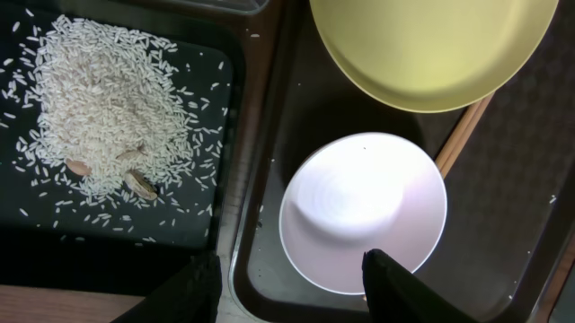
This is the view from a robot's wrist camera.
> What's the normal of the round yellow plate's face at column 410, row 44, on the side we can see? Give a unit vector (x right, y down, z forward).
x=0.11, y=0.21, z=-0.97
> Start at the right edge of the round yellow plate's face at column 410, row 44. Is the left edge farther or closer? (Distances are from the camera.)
Closer.
